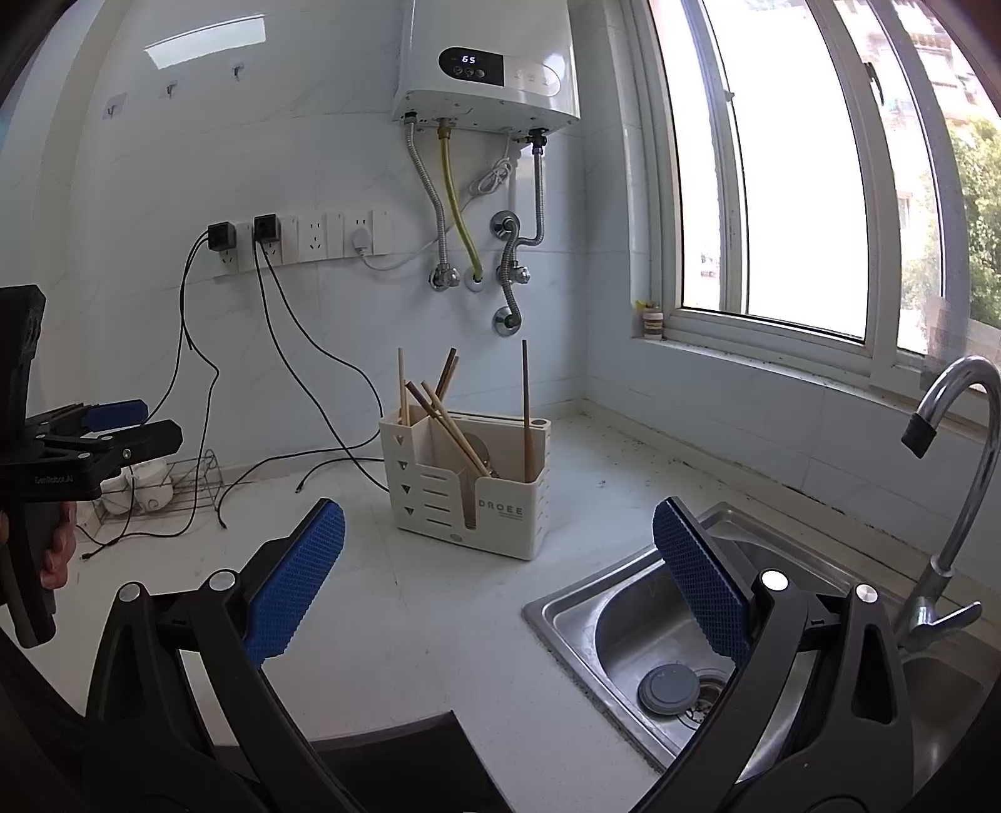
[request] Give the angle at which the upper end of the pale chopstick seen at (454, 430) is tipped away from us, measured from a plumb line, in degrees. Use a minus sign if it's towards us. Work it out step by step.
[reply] Ends: upper (422, 382); lower (488, 477)
Axis, lower to upper (right, down, forward): [-0.53, -0.82, -0.23]
Up: [-0.03, -0.95, -0.32]
Result: 8
